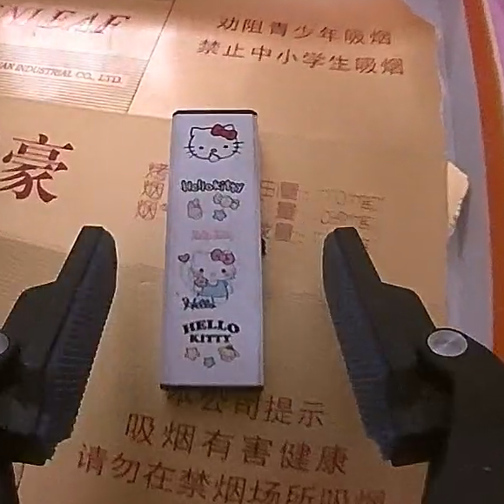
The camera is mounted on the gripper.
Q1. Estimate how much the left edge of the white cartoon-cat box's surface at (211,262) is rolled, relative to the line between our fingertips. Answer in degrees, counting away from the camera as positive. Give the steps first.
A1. Normal (right, down, forward): [0.00, -0.32, -0.95]
Line between the fingertips: [1.00, -0.01, 0.06]
Result: 3

